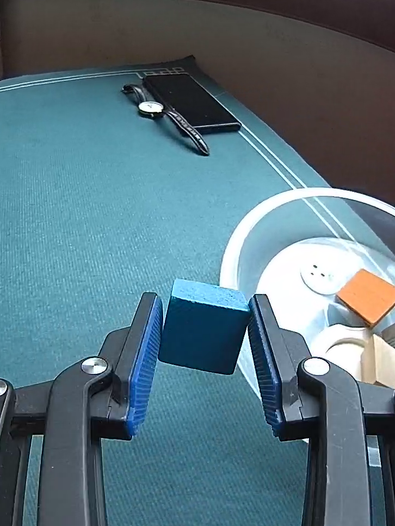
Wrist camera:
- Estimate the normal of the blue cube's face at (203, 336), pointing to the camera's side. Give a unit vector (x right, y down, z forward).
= x=-0.08, y=0.34, z=-0.94
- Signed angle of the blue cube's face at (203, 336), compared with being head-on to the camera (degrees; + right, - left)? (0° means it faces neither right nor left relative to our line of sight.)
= -5
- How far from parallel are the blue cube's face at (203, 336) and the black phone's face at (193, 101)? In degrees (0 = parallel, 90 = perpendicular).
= 60°
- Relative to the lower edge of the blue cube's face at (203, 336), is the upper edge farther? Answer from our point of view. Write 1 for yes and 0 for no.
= 0
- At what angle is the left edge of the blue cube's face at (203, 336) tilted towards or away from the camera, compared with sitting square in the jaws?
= 5° away from the camera
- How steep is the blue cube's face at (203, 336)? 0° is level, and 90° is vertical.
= 59°
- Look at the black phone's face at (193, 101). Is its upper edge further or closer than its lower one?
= Further
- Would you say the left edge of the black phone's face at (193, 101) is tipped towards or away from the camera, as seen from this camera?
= Towards the camera
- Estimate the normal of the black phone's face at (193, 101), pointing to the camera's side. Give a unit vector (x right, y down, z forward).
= x=0.16, y=-0.61, z=-0.78
